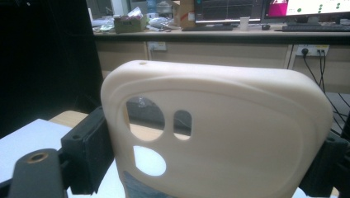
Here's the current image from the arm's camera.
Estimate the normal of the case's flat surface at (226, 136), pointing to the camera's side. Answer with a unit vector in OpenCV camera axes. (-0.24, 0.36, -0.90)
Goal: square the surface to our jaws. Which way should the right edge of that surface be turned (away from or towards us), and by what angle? turn it away from us by 14°
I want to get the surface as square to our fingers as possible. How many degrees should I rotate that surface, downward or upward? turn it upward by 4°
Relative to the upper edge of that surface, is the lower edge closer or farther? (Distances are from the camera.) farther
